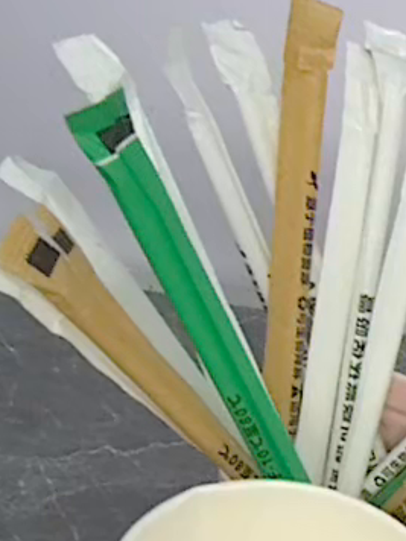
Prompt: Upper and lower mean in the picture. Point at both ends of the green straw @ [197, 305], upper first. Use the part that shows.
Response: [88, 95] and [290, 483]

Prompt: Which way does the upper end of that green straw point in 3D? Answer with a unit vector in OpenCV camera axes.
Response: x=-0.34, y=-0.80, z=-0.50

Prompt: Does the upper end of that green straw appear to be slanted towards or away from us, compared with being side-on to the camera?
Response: Towards.

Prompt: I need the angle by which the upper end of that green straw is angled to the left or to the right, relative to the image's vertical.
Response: 28 deg left.

